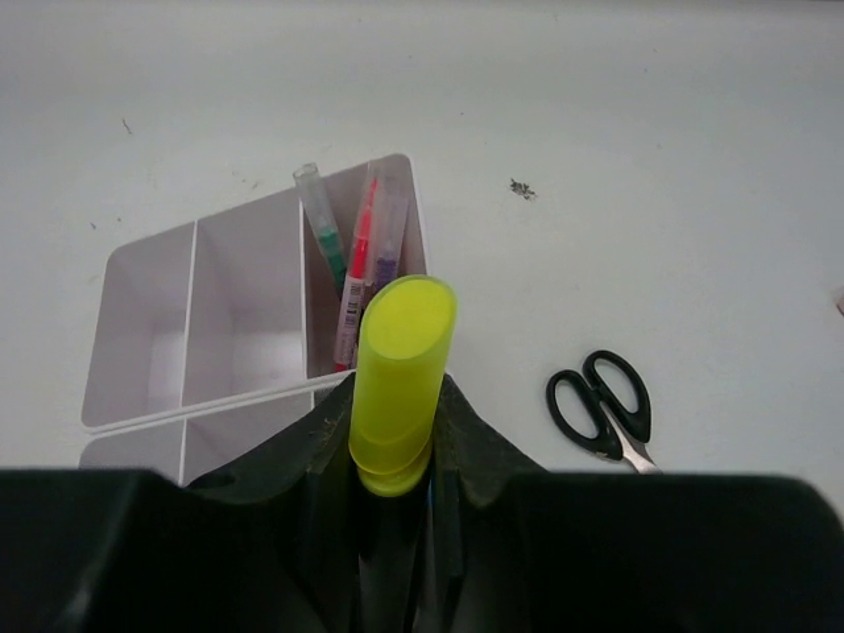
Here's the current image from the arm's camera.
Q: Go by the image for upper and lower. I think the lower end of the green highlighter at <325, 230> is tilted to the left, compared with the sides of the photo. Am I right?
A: No.
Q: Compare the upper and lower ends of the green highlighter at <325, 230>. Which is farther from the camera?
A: Lower.
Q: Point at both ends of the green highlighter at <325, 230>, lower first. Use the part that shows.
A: <346, 292> and <303, 165>
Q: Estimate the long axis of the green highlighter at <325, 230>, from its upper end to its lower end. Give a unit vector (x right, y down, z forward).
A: x=0.22, y=0.84, z=0.50
